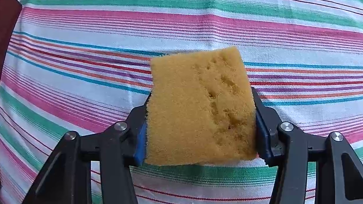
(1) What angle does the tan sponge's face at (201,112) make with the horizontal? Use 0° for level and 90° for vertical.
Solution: 9°
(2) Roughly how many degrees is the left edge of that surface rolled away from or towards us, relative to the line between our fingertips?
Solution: 3° towards
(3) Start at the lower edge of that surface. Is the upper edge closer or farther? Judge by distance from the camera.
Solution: Farther
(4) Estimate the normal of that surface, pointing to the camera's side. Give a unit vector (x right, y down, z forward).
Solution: (-0.05, -0.26, -0.96)
